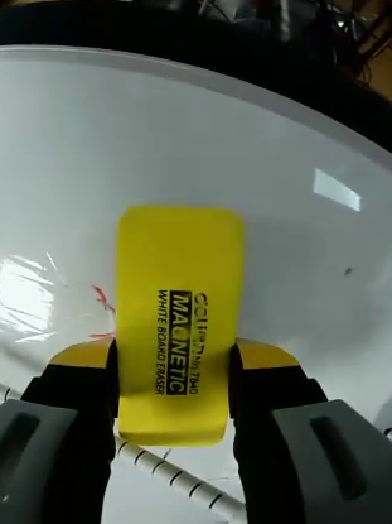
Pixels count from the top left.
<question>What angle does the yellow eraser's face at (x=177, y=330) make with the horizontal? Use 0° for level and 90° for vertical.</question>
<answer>1°</answer>
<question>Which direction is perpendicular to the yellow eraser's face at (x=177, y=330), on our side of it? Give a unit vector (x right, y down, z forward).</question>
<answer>[0.11, 0.04, -0.99]</answer>
